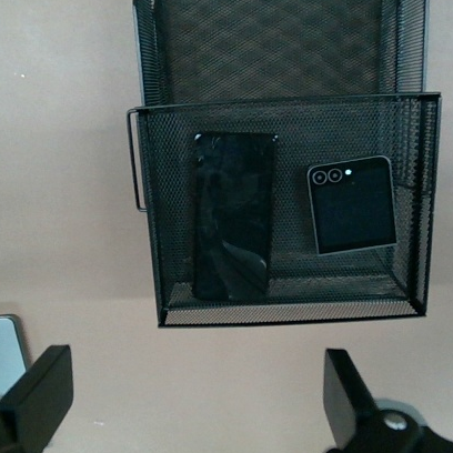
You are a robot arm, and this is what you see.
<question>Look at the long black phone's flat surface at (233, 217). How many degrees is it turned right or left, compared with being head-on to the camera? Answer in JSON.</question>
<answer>{"direction": "left", "degrees": 1}</answer>
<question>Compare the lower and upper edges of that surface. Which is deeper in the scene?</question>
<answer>The lower edge</answer>
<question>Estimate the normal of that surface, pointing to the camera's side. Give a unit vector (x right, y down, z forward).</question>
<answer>x=-0.04, y=0.28, z=-0.96</answer>
